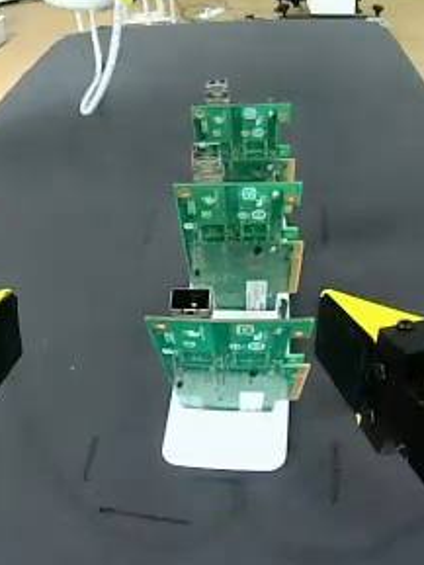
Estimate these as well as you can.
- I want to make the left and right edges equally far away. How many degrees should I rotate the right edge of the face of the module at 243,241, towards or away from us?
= Turn it 7 degrees away from us.
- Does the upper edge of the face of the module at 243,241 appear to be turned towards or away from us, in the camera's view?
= Towards.
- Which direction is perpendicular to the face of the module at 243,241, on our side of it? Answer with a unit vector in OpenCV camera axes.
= (-0.13, 0.82, -0.56)
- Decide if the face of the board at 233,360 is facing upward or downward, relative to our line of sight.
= Down.
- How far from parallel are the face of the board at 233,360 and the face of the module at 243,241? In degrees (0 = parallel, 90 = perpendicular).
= 2 degrees.
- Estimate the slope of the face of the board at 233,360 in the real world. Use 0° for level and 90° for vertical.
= 90 degrees.
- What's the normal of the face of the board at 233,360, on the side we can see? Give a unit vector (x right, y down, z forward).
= (-0.10, 0.82, -0.56)
